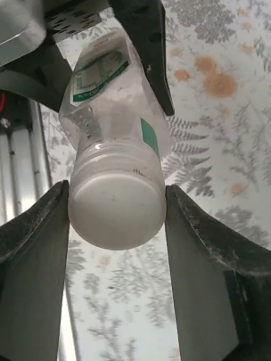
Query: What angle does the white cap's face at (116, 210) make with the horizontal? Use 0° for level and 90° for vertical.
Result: 53 degrees
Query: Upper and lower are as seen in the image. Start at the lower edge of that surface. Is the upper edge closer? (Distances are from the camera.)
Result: yes
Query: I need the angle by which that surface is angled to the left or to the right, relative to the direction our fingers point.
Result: to the right by 1 degree
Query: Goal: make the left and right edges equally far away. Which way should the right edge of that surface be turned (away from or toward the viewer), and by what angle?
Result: 0 degrees
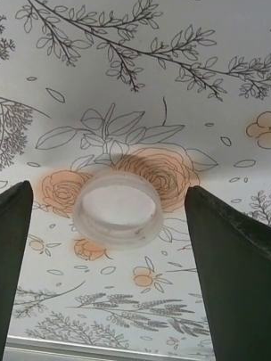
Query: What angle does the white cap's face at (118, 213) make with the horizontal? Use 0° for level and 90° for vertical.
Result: 7 degrees
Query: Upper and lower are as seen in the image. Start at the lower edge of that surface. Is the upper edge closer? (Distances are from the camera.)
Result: yes
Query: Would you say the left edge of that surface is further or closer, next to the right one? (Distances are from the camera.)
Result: further
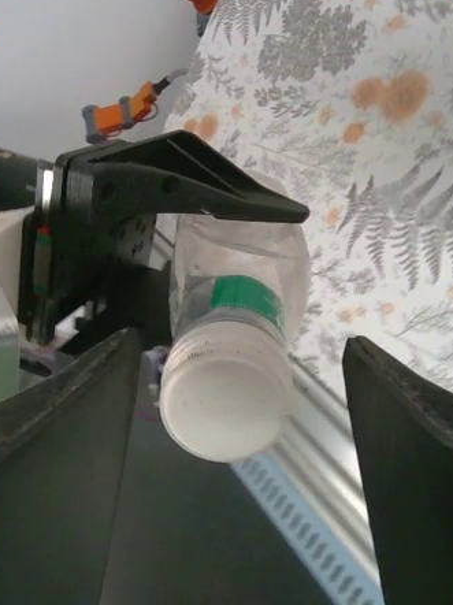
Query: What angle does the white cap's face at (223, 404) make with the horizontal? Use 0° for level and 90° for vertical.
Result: 53 degrees
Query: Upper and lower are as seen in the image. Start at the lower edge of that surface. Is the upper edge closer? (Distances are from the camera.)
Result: yes
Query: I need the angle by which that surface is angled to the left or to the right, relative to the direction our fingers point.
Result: to the left by 2 degrees
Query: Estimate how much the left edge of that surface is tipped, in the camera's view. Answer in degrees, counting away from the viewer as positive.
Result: 5
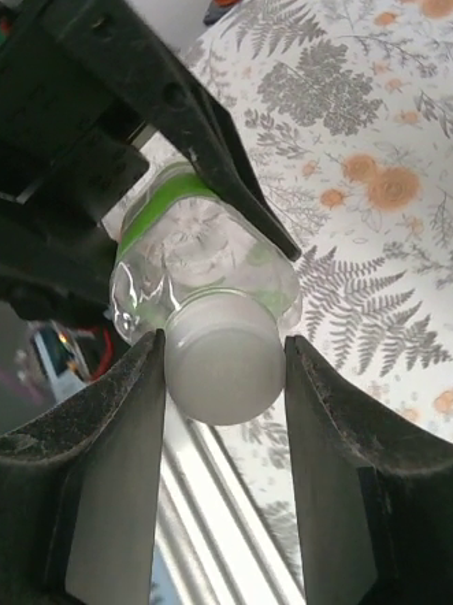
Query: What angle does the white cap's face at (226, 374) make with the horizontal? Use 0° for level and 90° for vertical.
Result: 56 degrees
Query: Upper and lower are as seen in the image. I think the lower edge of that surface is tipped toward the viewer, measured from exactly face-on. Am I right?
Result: no
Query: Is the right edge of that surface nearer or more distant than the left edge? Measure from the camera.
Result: more distant
